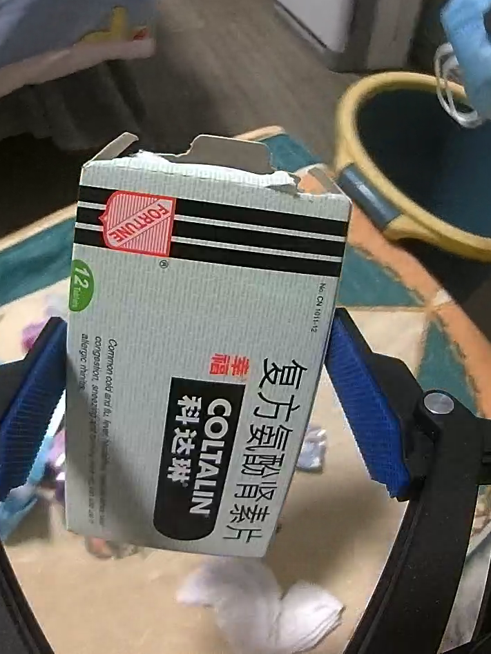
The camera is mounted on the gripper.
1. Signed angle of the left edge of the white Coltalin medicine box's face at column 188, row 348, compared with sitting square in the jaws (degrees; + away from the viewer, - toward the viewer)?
1
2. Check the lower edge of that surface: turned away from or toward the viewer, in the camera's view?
Away.
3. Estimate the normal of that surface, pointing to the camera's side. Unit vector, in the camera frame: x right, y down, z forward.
(0.11, 0.24, -0.96)
